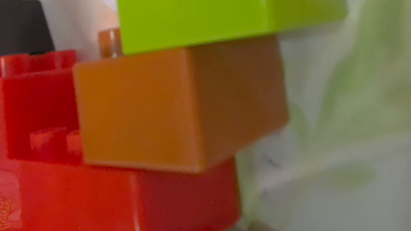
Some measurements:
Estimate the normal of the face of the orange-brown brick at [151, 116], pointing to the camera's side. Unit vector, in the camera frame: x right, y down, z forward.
x=-0.51, y=0.22, z=-0.83

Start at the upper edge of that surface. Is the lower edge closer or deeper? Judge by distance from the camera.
deeper

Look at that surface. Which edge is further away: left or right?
left

